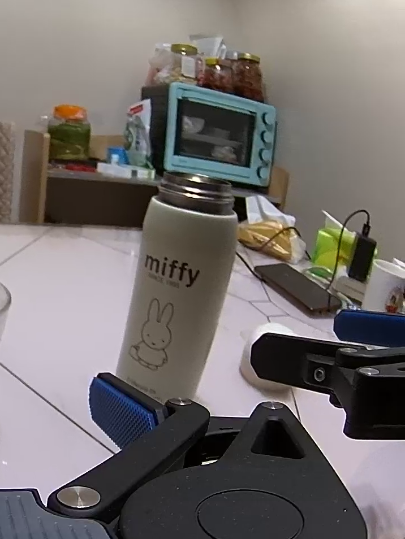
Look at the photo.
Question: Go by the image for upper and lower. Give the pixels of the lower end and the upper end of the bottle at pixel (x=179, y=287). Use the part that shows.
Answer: (x=154, y=399) and (x=194, y=174)

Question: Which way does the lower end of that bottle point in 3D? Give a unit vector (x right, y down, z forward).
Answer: x=-0.18, y=0.95, z=0.26

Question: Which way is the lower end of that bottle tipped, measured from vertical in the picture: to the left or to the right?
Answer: left

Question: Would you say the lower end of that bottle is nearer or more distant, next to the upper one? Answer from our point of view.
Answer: more distant

